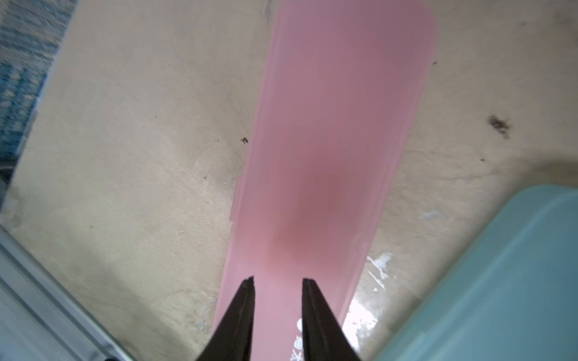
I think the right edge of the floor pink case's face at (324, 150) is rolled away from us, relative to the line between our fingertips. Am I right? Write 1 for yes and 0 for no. 0
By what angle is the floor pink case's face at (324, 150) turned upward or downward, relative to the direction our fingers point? 19 degrees up.
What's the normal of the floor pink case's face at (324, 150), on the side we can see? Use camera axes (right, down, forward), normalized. x=-0.13, y=0.16, z=-0.98
